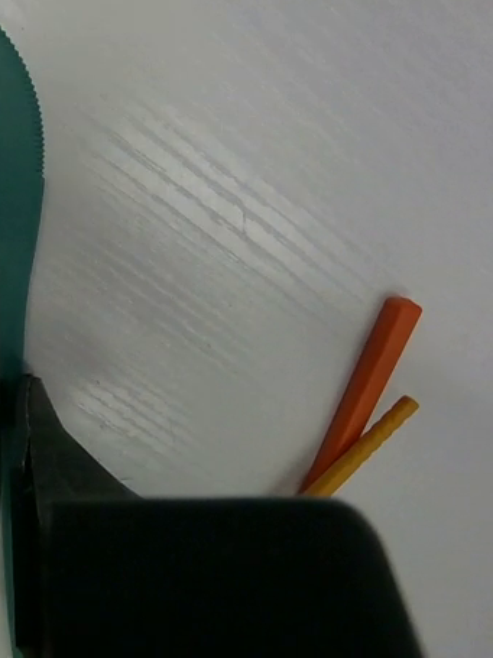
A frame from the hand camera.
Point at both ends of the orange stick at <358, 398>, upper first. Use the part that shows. <407, 299> and <310, 494>
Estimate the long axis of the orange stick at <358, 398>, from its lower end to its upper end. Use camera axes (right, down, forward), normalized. (0.34, -0.90, -0.29)
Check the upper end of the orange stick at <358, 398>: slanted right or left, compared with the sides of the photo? Right.
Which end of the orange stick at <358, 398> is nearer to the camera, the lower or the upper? The upper end.
